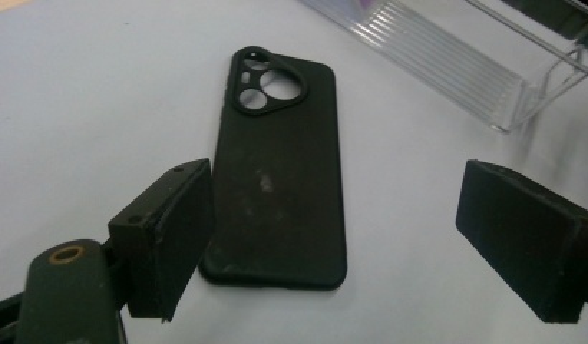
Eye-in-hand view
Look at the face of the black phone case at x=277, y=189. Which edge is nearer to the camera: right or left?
Left
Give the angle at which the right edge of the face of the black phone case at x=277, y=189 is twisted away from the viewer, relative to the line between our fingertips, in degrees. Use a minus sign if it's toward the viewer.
14
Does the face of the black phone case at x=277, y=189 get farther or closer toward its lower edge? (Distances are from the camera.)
Closer
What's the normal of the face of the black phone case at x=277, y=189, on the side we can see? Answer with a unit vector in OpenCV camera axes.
x=0.21, y=-0.47, z=-0.86
